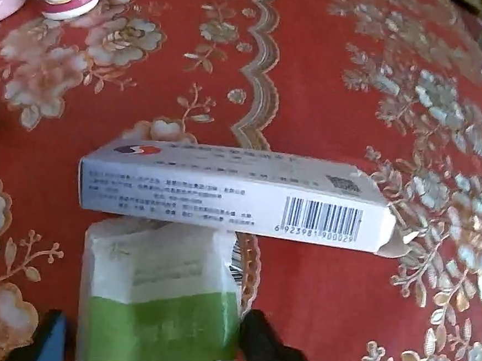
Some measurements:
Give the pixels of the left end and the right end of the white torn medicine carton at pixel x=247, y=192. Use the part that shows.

x=79, y=170 and x=411, y=224

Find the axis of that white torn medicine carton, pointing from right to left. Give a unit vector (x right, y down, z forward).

(-0.98, -0.15, -0.12)

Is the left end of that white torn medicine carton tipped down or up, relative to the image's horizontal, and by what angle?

9 degrees up

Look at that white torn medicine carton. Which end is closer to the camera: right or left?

left

